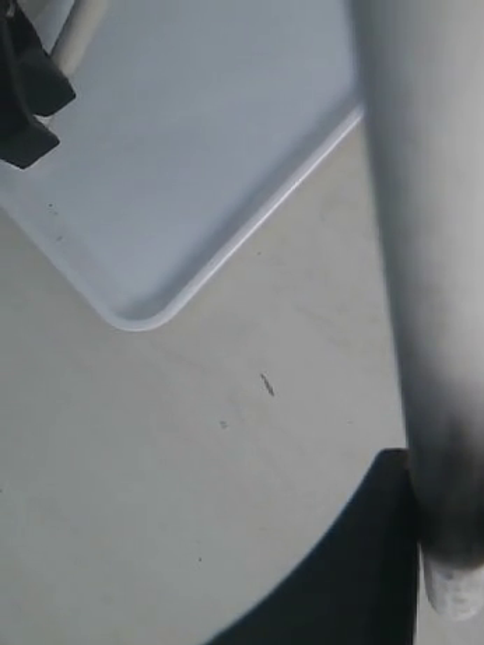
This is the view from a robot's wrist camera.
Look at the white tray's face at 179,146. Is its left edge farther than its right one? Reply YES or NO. YES
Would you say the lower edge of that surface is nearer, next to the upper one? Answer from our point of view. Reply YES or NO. YES
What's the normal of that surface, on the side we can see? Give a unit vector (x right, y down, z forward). (-0.42, -0.09, -0.90)
